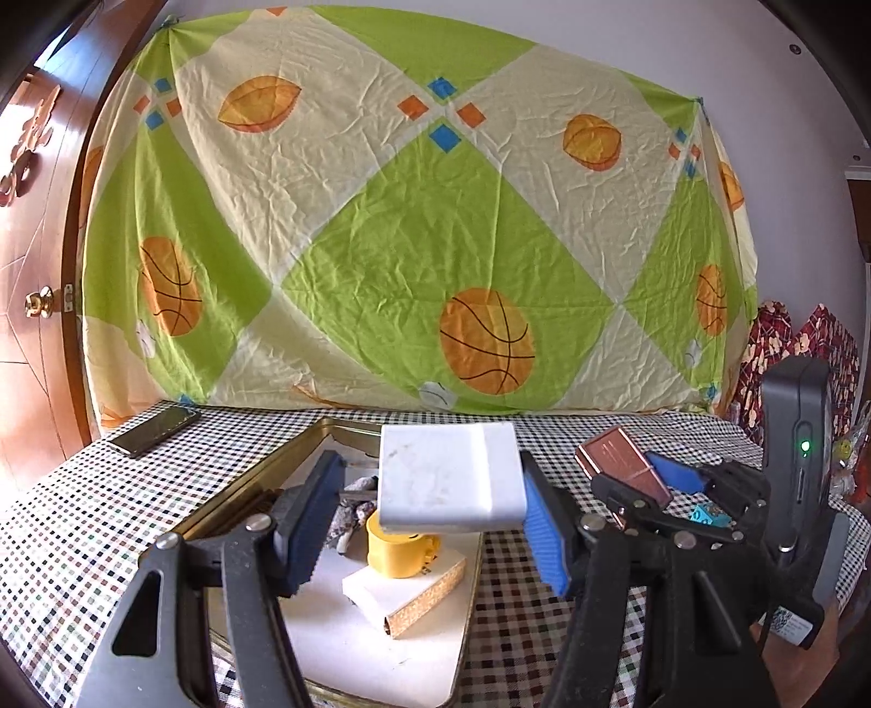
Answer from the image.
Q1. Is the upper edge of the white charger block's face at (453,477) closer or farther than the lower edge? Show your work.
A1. Normal (right, down, forward): (0.02, -0.65, -0.76)
Result: farther

